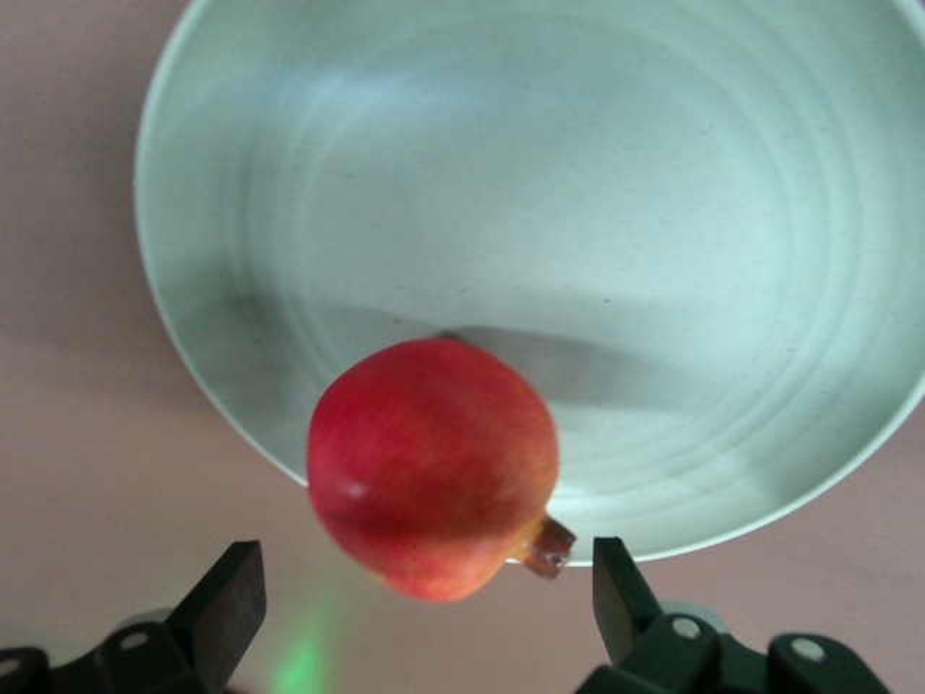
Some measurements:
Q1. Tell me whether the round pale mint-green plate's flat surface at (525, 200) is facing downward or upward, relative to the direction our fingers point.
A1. Down.

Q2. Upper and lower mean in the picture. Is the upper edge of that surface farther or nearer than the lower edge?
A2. Nearer.

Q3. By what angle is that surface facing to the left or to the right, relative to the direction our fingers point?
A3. 14° left.

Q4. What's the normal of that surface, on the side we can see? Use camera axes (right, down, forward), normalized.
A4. (-0.19, 0.60, -0.78)

